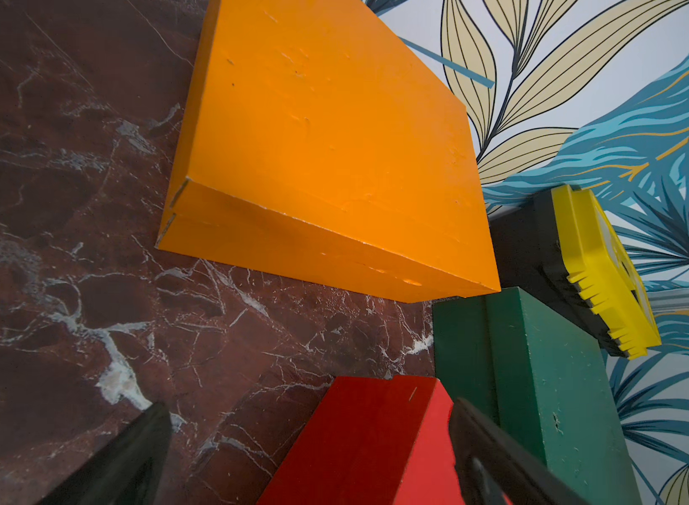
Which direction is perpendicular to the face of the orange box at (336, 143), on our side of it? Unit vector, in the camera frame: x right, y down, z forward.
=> x=0.68, y=-0.25, z=-0.69
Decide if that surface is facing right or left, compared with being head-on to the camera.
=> right
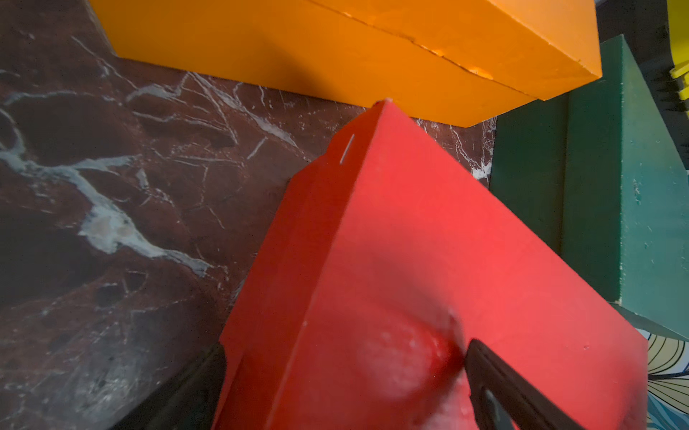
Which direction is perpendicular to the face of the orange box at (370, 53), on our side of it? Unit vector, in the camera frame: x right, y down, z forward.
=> x=0.06, y=1.00, z=-0.01
